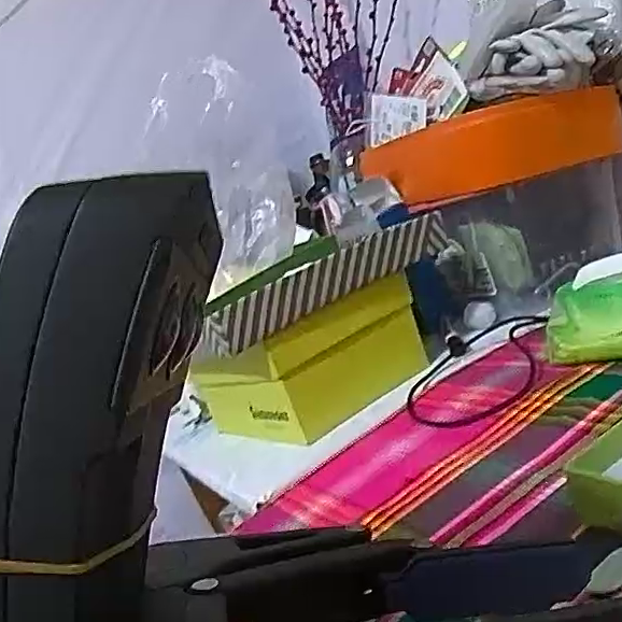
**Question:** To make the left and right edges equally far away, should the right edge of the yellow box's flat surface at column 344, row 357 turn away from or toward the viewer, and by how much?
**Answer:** turn it toward the viewer by 28°

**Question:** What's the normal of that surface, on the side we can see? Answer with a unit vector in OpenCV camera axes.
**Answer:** (0.43, -0.02, -0.90)

